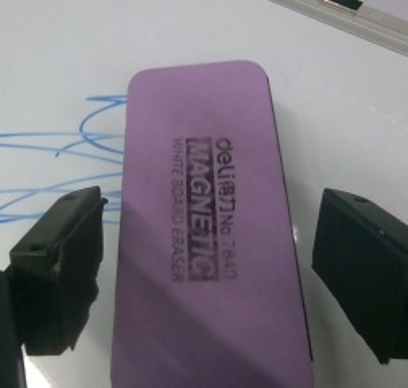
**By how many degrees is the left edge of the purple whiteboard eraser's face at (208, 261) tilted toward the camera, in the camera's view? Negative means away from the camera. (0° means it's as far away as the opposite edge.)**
-2

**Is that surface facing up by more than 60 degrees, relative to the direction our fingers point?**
no

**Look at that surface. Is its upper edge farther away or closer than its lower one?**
farther away

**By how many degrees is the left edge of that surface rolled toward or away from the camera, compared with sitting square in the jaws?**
8 degrees away

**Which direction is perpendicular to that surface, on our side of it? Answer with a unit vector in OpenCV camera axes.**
(-0.05, -0.40, -0.91)

